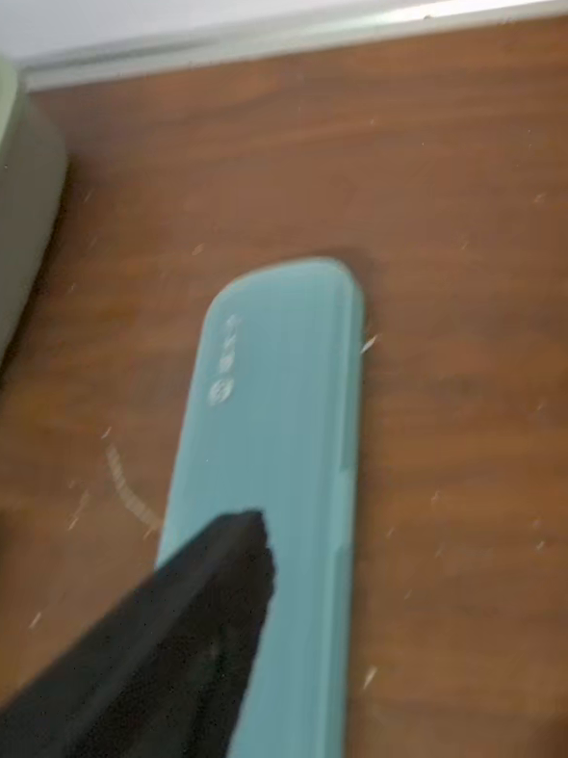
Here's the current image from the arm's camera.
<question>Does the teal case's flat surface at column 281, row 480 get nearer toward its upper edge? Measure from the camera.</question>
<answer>no</answer>
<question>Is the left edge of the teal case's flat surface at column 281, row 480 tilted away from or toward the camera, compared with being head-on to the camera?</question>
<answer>away</answer>
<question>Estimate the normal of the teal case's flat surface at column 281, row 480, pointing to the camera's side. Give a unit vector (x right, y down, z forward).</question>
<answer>(-0.45, -0.35, -0.82)</answer>
